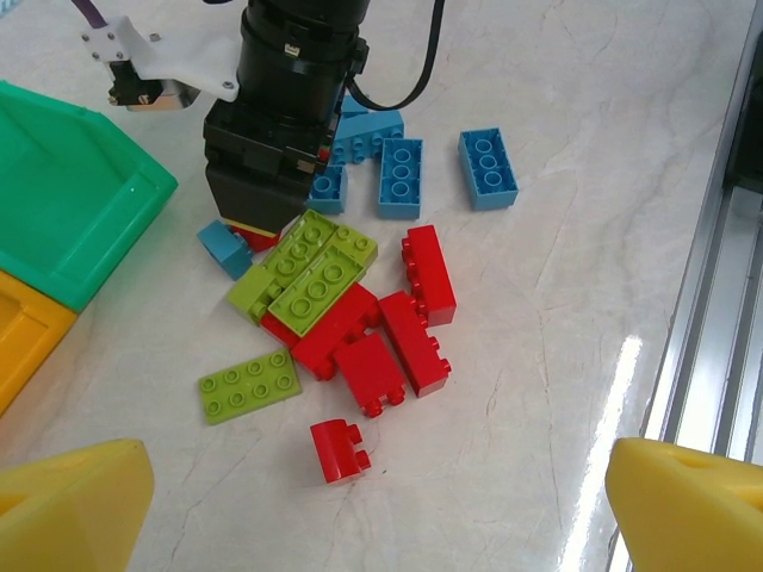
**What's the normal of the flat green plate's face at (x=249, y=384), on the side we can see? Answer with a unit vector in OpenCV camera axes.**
(-0.05, -0.40, -0.92)

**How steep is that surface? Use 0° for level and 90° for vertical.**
2°

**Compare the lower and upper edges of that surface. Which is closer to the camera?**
Lower

